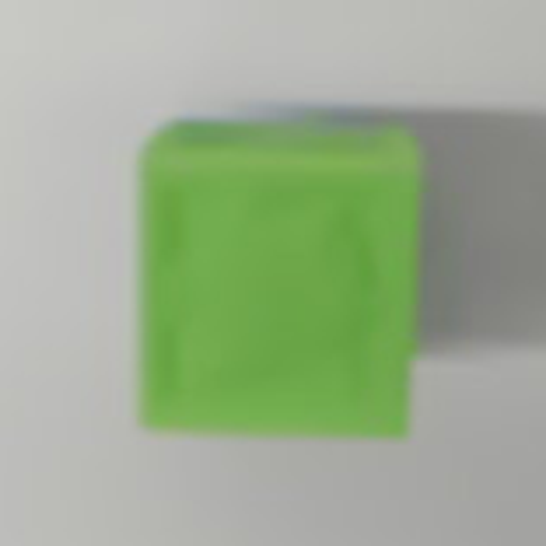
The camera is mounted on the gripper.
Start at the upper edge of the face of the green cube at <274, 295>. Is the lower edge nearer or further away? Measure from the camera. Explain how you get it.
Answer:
Normal (right, down, forward): [0.05, 0.17, -0.98]
Result: Further away.
